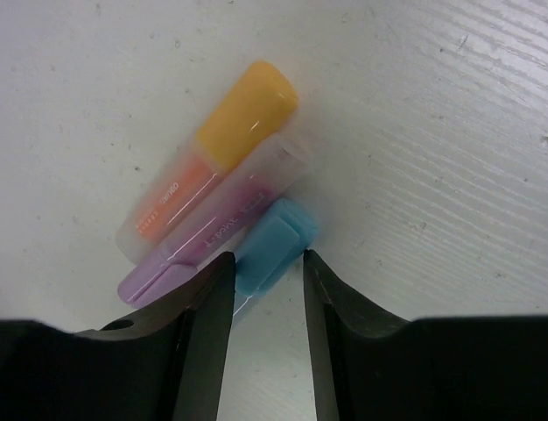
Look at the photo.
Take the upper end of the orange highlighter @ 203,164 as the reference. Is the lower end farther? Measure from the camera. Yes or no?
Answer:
Yes
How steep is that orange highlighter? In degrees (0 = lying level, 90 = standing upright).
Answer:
3 degrees
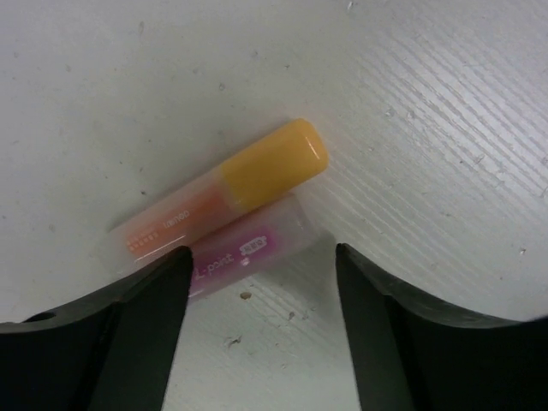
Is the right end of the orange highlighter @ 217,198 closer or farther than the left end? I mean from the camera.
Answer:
Closer
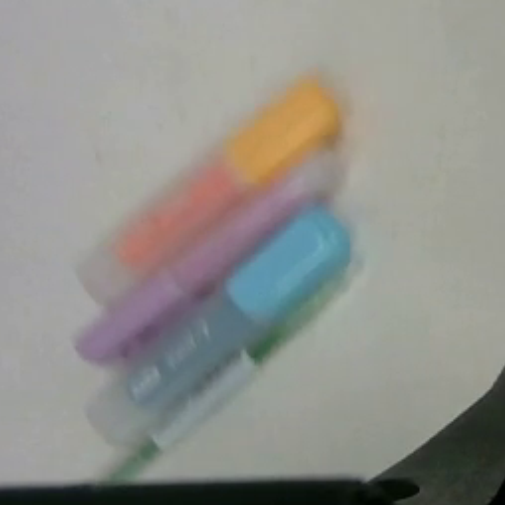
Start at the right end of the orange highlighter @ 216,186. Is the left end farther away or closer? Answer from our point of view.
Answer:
Farther away
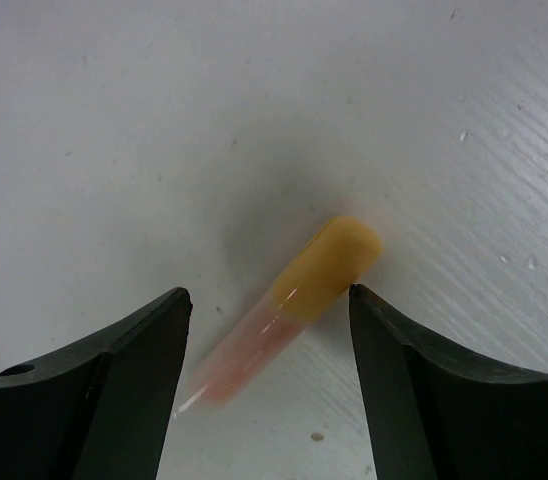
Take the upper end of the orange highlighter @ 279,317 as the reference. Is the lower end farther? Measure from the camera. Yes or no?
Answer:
Yes
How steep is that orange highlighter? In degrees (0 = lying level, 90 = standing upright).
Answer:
0 degrees
